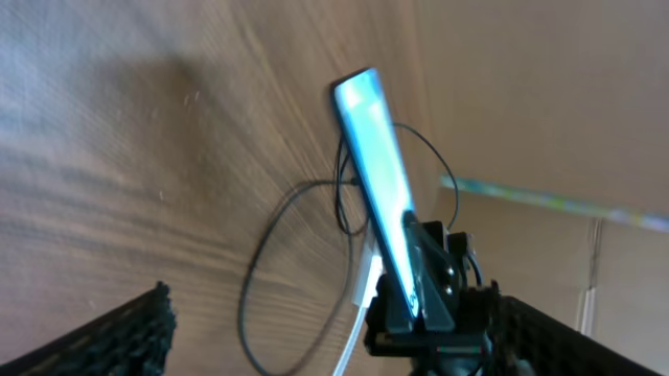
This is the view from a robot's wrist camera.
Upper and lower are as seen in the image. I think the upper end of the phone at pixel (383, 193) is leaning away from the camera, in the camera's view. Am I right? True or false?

False

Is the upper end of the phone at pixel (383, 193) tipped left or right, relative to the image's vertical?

Left

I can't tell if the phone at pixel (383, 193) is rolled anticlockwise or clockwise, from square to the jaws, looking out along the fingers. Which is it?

Anticlockwise

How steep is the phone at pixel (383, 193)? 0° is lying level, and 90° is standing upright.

16°

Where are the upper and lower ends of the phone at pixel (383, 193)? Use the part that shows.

(355, 71) and (411, 318)

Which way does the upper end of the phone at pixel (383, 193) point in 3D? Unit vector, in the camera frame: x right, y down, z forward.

[-0.25, -0.94, -0.24]

